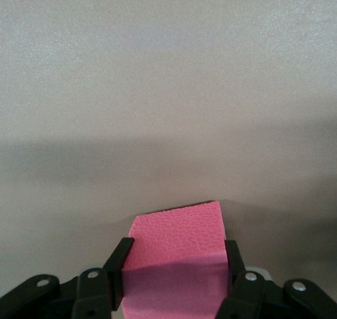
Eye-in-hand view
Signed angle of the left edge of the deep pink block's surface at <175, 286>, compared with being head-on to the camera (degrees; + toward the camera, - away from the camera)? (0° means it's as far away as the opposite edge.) -3
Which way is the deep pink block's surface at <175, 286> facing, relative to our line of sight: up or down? Down.
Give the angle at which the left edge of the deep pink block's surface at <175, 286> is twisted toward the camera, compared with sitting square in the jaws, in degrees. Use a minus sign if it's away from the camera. 1
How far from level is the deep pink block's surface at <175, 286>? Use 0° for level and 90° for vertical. 5°.
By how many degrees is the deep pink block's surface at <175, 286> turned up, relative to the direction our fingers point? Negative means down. -6
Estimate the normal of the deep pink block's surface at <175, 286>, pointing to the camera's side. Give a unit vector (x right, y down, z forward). x=-0.08, y=0.18, z=-0.98
